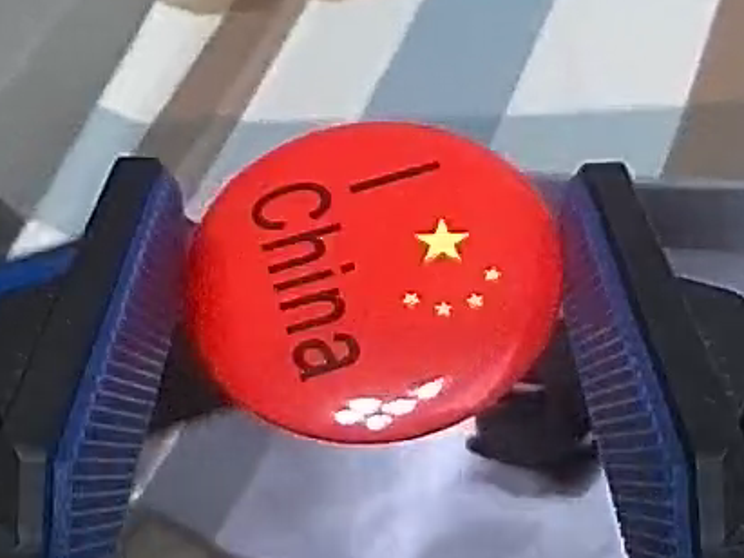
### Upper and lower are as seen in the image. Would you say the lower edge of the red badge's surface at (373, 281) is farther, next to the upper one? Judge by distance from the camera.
no

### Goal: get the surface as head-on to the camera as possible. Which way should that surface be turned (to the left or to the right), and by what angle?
turn it to the right by 4°

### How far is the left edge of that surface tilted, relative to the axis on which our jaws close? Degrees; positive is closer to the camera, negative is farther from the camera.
-4

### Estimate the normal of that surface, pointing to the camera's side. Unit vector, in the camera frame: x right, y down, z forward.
x=-0.06, y=-0.48, z=-0.88

